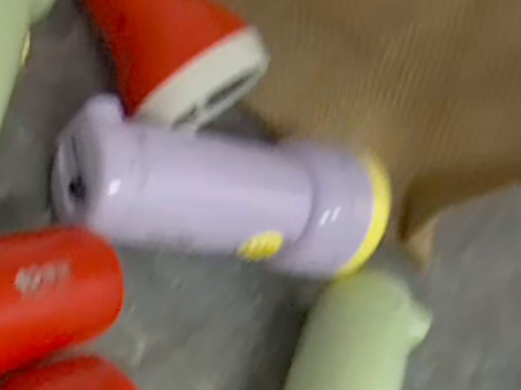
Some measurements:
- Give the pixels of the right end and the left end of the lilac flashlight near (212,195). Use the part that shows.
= (385,230) and (54,163)
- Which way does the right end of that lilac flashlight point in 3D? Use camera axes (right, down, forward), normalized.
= x=0.72, y=0.17, z=0.67
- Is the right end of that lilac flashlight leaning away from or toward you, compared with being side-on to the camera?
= Away from me
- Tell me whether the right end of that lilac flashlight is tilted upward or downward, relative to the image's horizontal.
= Downward
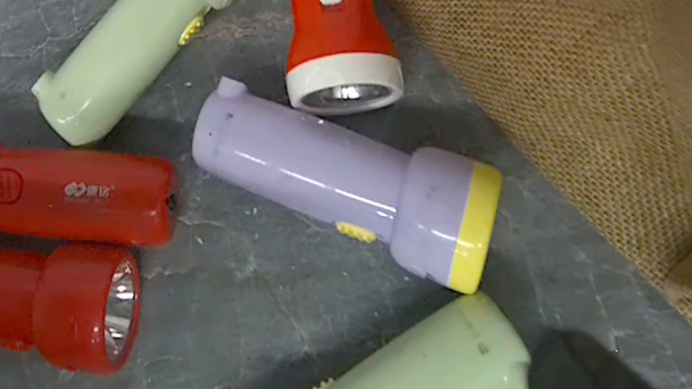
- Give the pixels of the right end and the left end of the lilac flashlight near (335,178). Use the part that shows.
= (488,249) and (198,116)
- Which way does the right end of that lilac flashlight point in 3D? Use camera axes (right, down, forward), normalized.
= x=0.92, y=0.36, z=-0.15
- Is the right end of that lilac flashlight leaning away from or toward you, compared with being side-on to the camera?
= Toward me
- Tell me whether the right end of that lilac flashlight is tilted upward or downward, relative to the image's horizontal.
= Downward
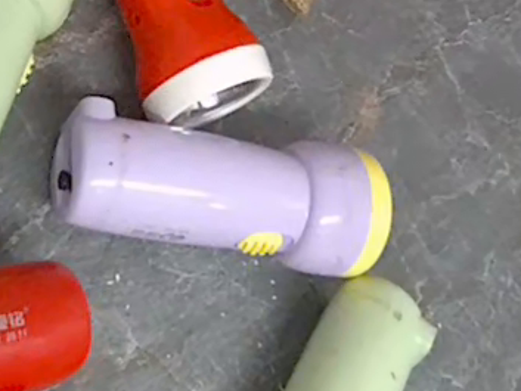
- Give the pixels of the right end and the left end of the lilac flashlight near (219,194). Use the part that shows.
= (390,226) and (52,163)
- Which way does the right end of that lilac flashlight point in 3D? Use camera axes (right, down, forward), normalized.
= x=0.85, y=0.14, z=0.51
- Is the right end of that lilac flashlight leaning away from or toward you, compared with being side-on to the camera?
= Away from me
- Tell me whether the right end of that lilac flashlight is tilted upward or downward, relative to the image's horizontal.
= Downward
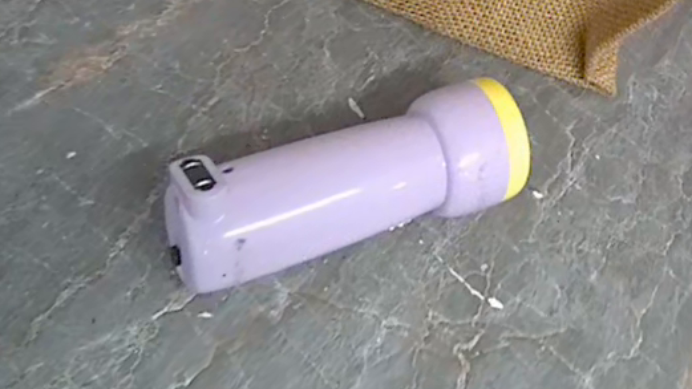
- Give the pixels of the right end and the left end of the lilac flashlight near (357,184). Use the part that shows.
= (526,131) and (169,244)
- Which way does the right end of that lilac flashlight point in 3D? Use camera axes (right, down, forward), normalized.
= x=0.91, y=-0.26, z=0.32
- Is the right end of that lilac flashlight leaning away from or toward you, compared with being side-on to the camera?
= Away from me
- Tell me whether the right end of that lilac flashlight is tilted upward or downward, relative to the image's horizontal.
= Upward
